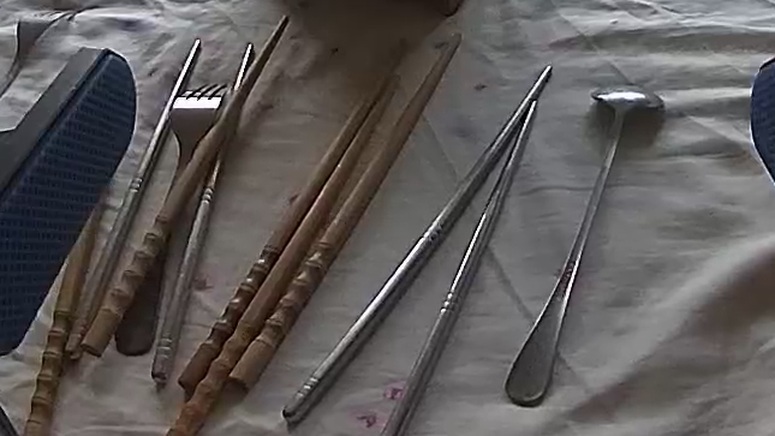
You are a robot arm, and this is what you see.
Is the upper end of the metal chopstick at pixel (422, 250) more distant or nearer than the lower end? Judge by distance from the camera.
More distant
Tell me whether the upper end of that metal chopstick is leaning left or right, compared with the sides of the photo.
Right
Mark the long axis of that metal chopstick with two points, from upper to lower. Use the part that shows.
(551, 67) and (283, 421)
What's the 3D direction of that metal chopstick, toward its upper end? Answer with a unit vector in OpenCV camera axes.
(0.51, -0.65, 0.56)
